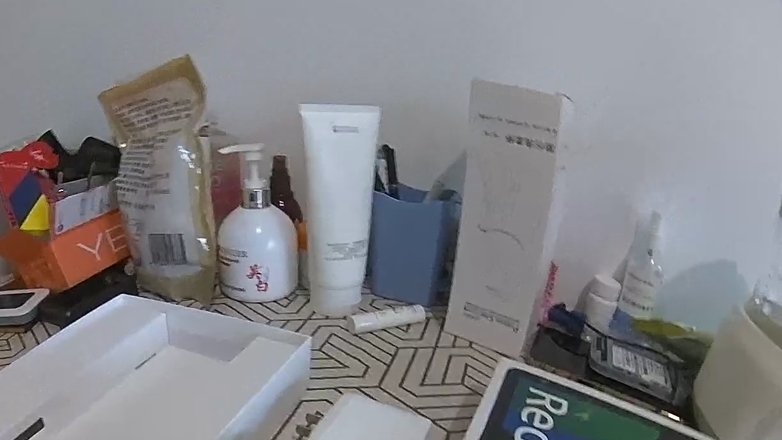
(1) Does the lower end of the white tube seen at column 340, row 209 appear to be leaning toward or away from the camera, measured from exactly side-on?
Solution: away
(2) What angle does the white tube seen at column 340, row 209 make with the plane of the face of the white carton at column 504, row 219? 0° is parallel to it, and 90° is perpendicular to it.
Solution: 5 deg
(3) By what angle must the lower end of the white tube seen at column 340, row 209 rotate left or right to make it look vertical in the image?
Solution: turn it right by 2 deg
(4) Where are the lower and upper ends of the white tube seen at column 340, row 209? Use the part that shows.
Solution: column 335, row 315 and column 342, row 104
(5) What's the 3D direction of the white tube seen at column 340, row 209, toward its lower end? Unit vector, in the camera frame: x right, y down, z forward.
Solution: [-0.08, 0.98, 0.17]
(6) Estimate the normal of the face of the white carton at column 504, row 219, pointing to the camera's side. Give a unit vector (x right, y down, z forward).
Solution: [-0.47, 0.19, -0.86]
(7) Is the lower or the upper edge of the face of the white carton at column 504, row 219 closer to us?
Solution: upper
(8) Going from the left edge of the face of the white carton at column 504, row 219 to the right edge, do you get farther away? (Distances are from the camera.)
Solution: no
